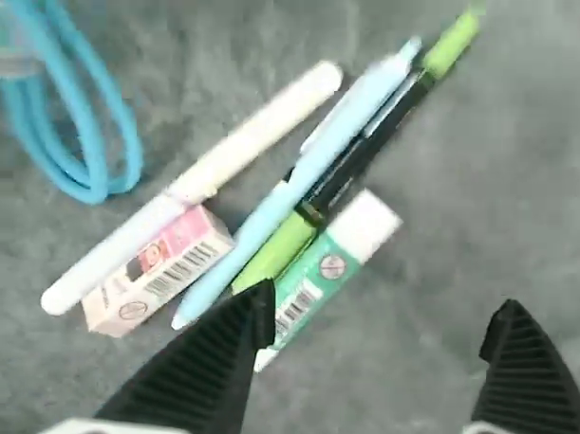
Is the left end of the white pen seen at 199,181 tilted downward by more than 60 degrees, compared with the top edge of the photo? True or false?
False.
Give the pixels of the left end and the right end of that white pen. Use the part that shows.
42,308 and 339,67
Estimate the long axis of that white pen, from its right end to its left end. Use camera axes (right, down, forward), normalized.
x=-0.77, y=0.64, z=0.00
